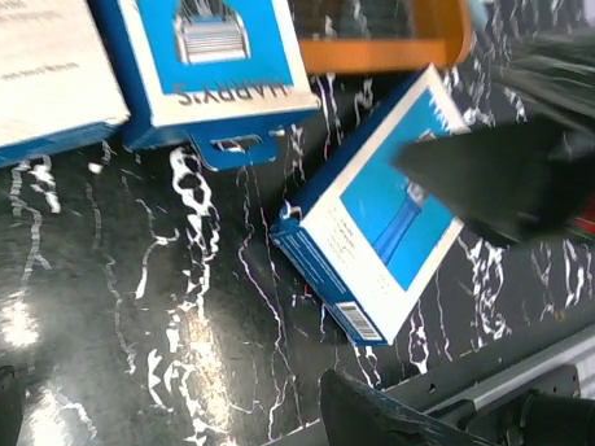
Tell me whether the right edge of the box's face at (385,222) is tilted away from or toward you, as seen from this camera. Away.
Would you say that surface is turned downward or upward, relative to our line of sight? Up.
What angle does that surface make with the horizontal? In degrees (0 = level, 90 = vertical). 0 degrees.
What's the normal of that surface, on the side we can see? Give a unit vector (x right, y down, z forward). [0.66, -0.17, -0.73]
